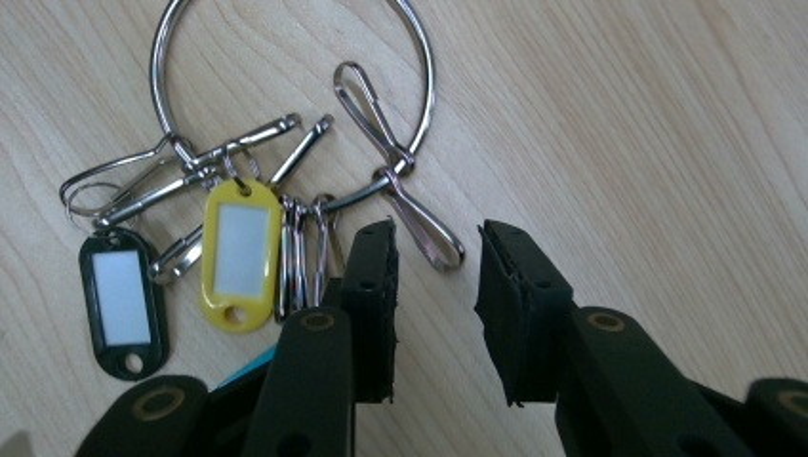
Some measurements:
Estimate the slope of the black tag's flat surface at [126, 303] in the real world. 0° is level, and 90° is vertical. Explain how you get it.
Normal (right, down, forward): (0.10, 0.04, -0.99)
Up: (0.06, 0.00, -1.00)
Result: 3 deg
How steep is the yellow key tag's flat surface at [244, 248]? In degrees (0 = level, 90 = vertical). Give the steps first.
Normal (right, down, forward): (0.09, 0.24, -0.97)
Up: (0.06, 0.00, -1.00)
Result: 14 deg
